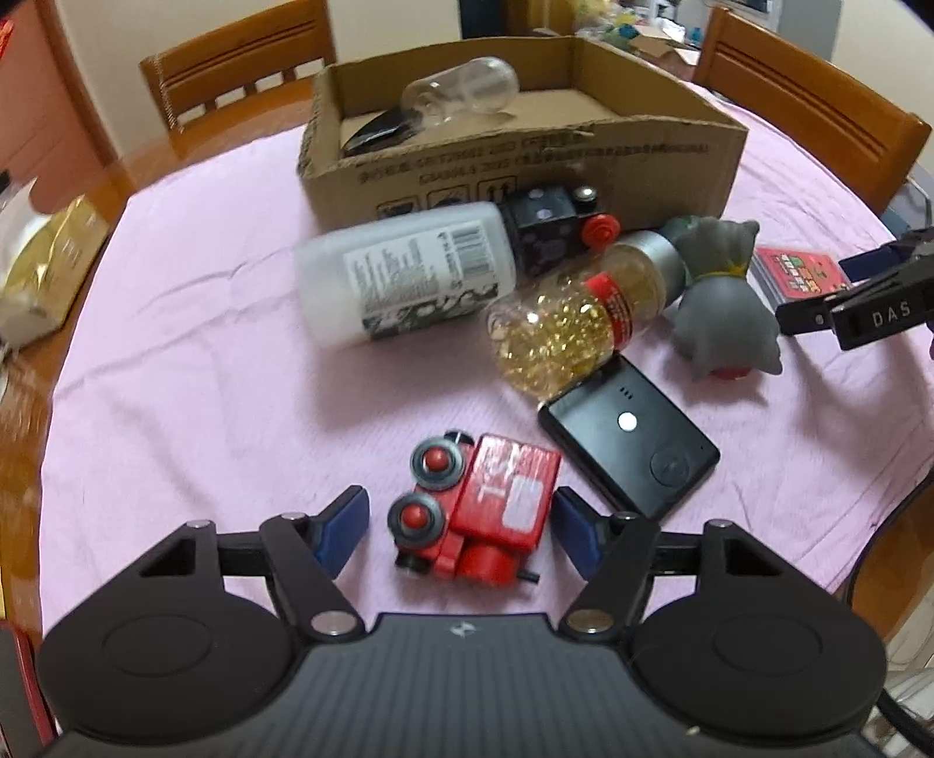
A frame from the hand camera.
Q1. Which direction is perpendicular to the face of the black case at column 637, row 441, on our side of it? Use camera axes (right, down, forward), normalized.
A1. [-0.06, -0.54, -0.84]

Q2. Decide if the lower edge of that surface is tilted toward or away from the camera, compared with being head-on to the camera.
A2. toward the camera

